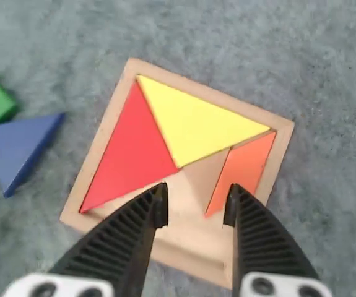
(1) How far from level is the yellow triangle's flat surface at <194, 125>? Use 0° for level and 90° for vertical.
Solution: 3°
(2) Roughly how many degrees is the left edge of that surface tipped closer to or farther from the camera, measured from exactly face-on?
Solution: 5° closer
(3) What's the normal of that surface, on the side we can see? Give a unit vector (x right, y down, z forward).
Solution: x=0.03, y=-0.02, z=-1.00
